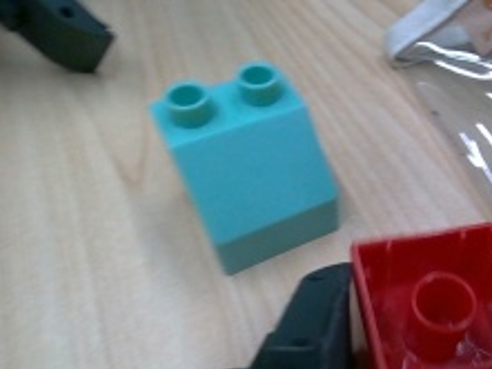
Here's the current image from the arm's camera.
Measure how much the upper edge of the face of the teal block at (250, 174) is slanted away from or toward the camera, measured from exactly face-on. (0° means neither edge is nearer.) away by 2°
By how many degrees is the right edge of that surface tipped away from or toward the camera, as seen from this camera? away by 6°
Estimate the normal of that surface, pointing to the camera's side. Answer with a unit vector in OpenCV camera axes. [0.10, -0.02, -0.99]
